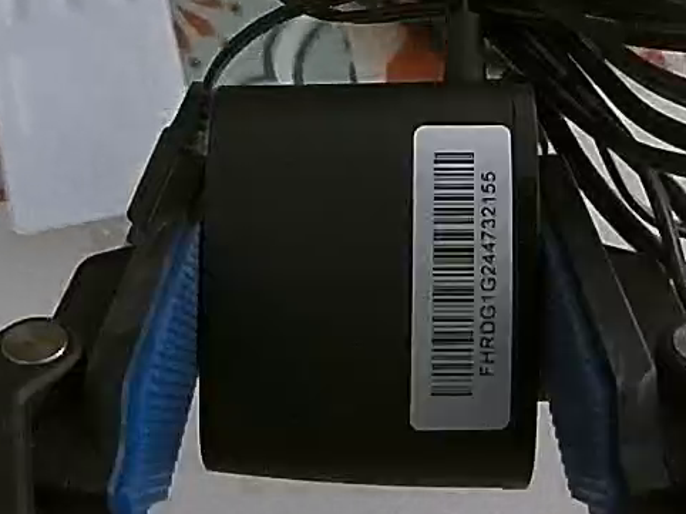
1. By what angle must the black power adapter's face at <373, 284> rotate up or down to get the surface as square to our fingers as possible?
turn it down by 35 degrees
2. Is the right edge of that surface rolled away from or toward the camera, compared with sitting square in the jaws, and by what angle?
toward the camera by 4 degrees
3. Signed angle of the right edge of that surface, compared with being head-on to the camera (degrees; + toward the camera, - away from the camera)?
3
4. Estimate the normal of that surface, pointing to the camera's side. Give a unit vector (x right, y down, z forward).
[-0.08, -0.01, -1.00]
